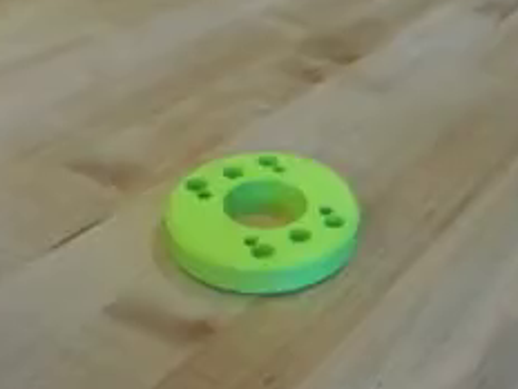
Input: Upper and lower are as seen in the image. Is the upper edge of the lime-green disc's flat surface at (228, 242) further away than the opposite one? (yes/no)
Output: Yes.
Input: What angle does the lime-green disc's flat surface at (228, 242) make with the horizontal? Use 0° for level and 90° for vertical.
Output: 1°.
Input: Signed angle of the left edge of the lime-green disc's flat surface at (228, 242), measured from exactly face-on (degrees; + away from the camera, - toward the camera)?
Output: 4
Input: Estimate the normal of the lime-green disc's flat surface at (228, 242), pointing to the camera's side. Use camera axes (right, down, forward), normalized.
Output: [-0.02, -0.78, -0.63]
